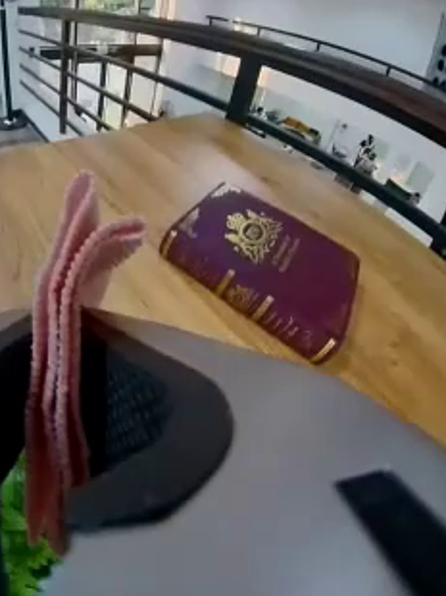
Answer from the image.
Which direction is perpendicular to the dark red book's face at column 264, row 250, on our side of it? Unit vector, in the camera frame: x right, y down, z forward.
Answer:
x=0.35, y=-0.53, z=-0.77
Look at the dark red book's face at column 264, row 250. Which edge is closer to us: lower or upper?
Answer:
Lower
